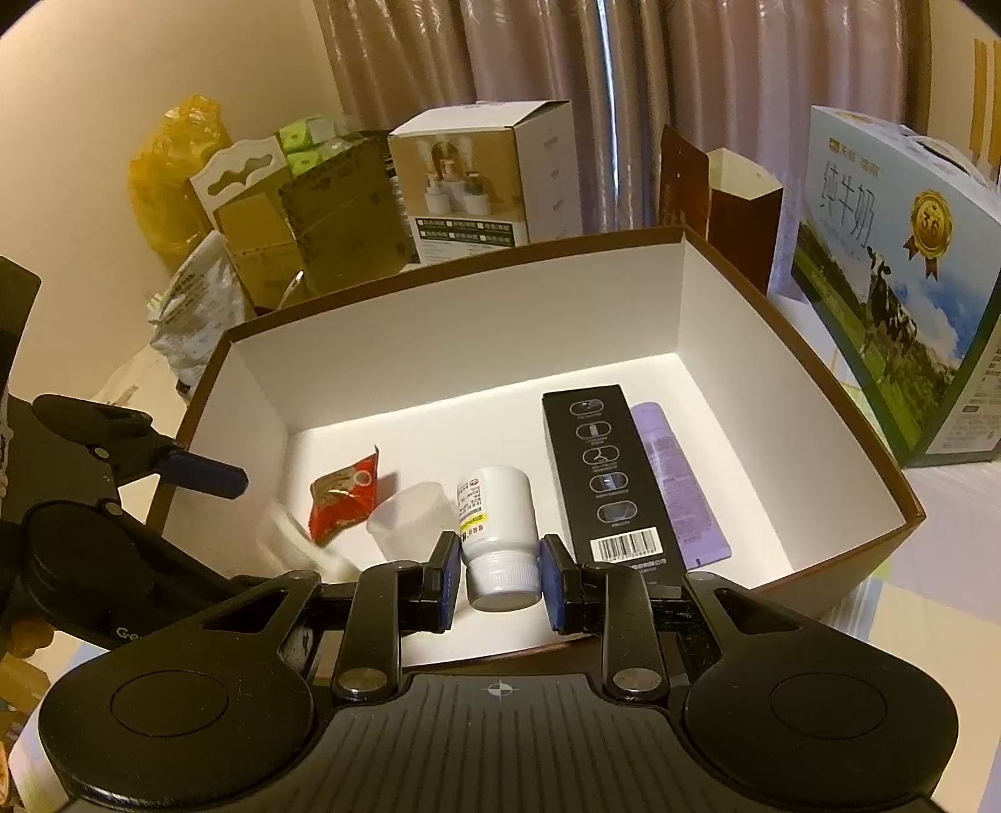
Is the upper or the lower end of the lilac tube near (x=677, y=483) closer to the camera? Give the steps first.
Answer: Ends: upper (x=642, y=401); lower (x=708, y=566)
Axis, lower to upper (right, down, forward): [-0.23, -0.82, 0.53]
Result: lower
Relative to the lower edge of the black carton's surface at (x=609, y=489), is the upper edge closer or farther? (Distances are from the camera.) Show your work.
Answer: Normal (right, down, forward): [-0.19, -0.70, -0.69]
Result: farther
